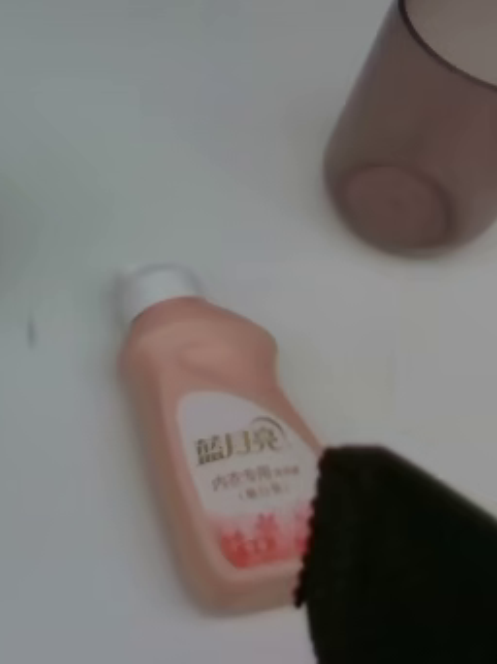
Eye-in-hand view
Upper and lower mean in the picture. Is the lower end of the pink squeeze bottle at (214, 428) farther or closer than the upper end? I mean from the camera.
closer
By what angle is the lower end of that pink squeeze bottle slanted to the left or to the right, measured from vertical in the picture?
to the right by 18 degrees
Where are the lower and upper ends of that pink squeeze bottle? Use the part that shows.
(271, 606) and (162, 263)
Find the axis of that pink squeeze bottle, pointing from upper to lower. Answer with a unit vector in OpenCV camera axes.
[0.28, 0.86, -0.42]
